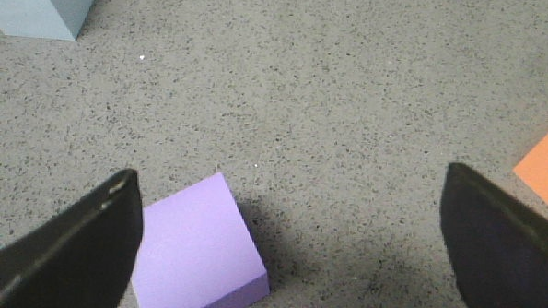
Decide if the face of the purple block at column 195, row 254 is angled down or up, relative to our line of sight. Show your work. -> Normal (right, down, forward): x=-0.01, y=-0.40, z=-0.92
Result: up
